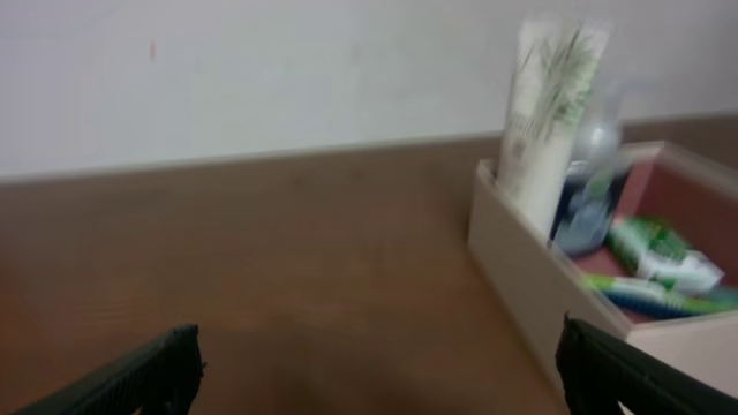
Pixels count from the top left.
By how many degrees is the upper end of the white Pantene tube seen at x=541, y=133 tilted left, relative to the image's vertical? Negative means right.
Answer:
-11
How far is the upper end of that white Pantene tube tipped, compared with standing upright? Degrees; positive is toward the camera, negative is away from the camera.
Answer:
-6
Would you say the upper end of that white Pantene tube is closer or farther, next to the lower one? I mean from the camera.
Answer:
Closer
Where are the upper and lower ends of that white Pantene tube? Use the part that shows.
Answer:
x=563, y=21 and x=521, y=232
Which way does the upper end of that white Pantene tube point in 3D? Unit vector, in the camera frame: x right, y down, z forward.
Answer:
[-0.01, -0.89, -0.45]
